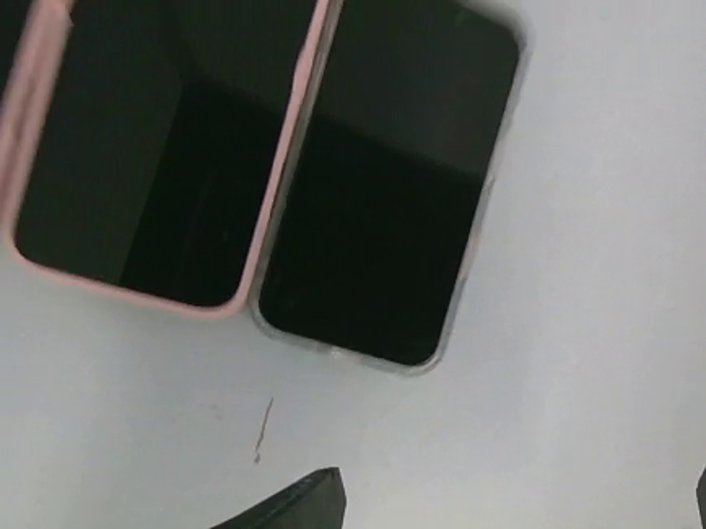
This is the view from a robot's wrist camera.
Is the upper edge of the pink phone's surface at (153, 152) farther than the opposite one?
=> Yes.
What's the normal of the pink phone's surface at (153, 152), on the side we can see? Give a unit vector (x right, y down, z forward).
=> (0.08, -0.11, -0.99)
